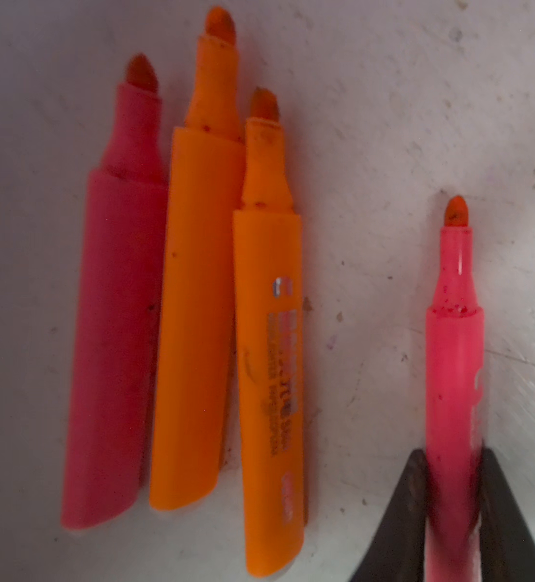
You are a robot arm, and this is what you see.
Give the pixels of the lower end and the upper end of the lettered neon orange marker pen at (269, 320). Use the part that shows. (274, 573) and (265, 89)
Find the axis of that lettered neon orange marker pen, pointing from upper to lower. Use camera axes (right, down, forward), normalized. (0.02, 0.98, 0.18)
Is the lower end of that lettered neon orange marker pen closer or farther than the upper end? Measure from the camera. farther
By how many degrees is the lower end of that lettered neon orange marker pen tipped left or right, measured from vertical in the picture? right by 1 deg
